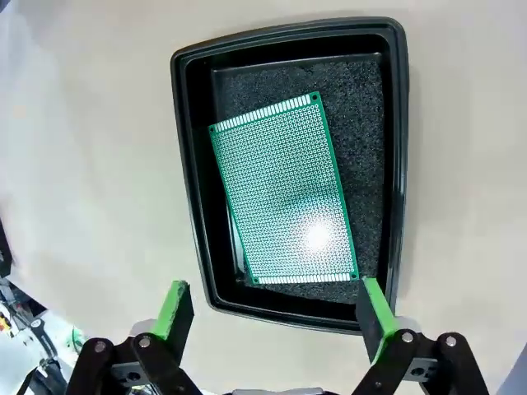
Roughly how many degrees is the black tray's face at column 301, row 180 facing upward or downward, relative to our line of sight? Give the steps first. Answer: Normal (right, down, forward): [-0.38, 0.26, -0.89]
Result: down by 12°
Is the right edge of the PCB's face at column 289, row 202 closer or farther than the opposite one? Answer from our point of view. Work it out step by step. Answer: Normal (right, down, forward): [-0.40, 0.27, -0.88]
Result: closer
